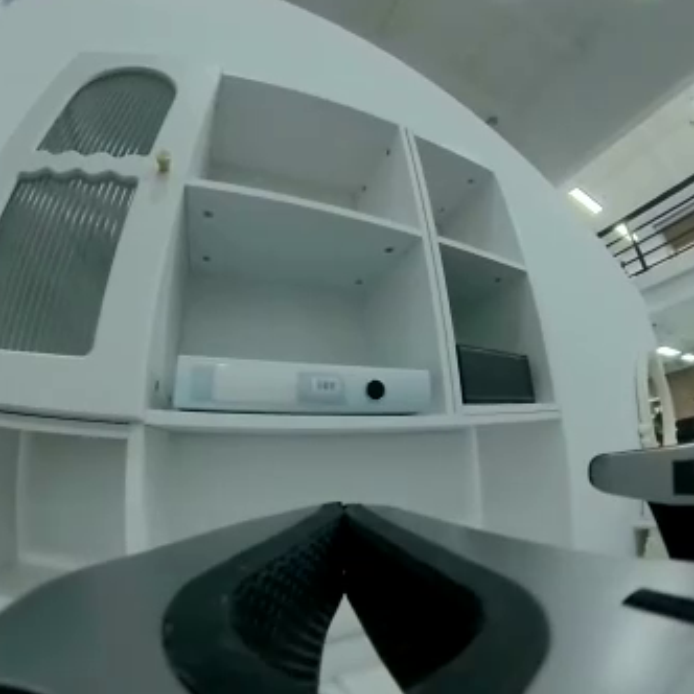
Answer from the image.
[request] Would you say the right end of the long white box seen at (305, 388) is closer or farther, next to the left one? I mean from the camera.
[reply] farther
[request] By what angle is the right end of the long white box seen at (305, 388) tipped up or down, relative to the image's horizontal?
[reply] 2 deg down
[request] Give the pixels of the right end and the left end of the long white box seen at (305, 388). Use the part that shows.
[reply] (431, 391) and (175, 382)
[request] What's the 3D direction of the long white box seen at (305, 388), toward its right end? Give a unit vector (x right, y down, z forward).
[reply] [0.93, 0.08, 0.36]
